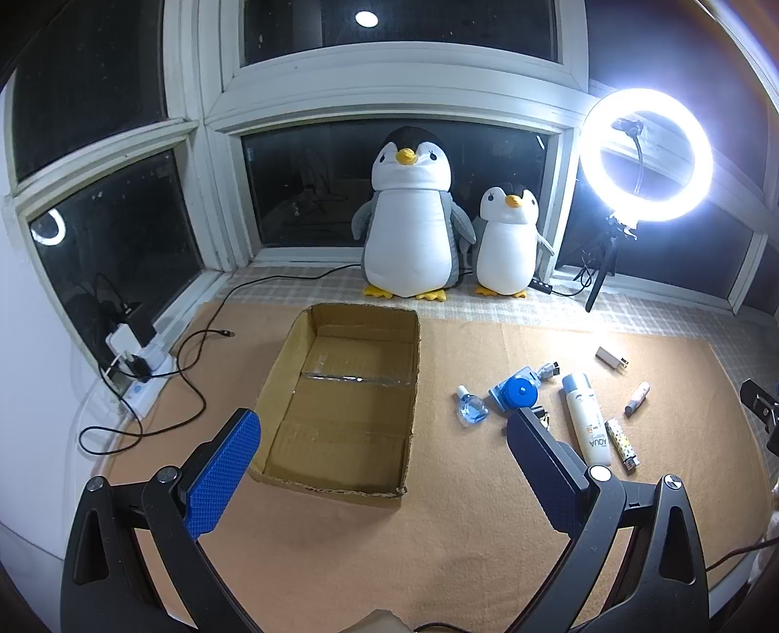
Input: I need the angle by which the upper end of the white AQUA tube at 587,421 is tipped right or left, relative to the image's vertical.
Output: 18 deg left
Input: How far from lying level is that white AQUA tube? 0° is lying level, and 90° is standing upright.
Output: 2 deg
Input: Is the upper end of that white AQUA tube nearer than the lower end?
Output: no
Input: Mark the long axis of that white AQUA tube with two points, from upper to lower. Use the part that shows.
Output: 570,373 and 601,469
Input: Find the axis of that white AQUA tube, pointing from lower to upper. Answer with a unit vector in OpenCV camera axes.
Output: [0.04, -0.66, 0.75]
